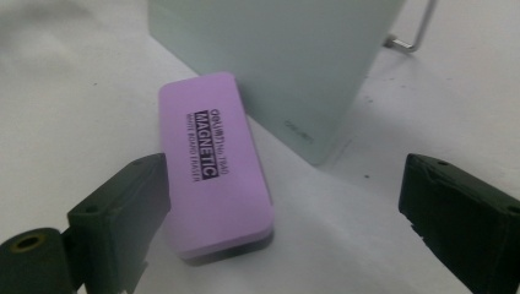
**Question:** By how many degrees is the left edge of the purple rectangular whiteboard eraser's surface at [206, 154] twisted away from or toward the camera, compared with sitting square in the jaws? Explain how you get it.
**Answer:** Normal (right, down, forward): x=-0.06, y=-0.56, z=-0.82
Line between the fingertips: x=1.00, y=0.01, z=0.01
Result: away by 4 deg

